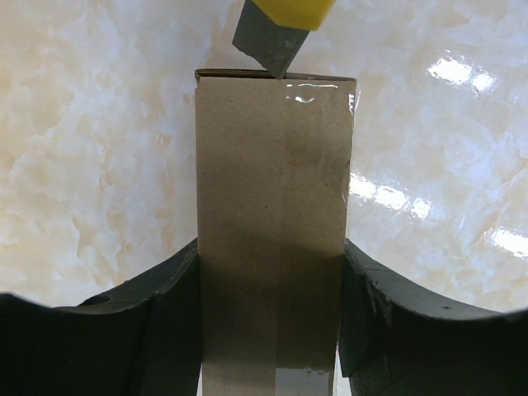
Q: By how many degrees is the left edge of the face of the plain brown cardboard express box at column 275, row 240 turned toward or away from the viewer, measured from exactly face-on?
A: 0 degrees
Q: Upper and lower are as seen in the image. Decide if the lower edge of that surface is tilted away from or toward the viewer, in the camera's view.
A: away
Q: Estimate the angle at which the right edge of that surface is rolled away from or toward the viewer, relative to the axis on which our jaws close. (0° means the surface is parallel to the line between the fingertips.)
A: 0 degrees
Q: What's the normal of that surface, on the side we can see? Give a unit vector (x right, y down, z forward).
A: [-0.03, 0.21, -0.98]
